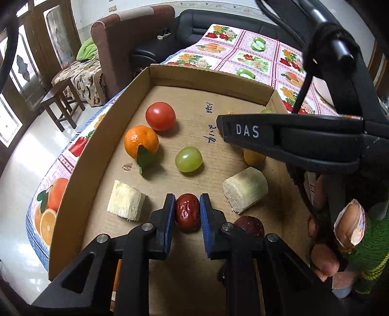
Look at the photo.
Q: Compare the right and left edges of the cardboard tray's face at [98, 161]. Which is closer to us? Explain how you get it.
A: Normal (right, down, forward): [0.98, 0.06, -0.20]
Result: The left edge.
